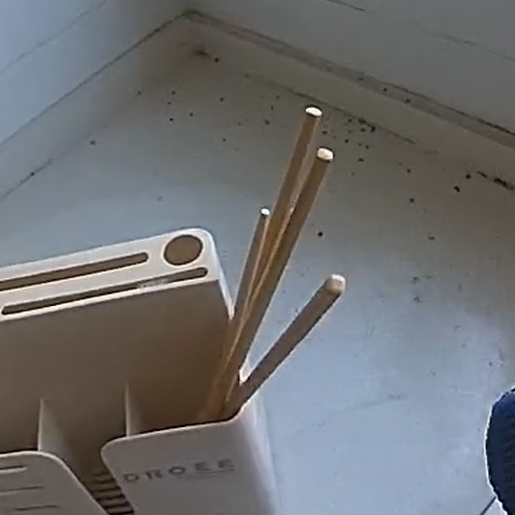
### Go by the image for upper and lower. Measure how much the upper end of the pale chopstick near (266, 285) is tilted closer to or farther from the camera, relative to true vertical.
12 degrees farther.

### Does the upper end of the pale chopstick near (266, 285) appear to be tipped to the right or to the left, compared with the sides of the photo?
Right.

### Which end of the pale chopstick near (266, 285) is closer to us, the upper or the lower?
Upper.

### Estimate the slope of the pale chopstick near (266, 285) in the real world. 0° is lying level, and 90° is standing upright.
55 degrees.

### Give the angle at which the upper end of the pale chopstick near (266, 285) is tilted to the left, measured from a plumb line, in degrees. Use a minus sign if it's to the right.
-34

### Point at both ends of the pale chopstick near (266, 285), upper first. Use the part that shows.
(325, 148) and (203, 420)

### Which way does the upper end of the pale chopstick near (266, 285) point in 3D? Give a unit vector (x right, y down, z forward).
[0.34, -0.80, -0.49]

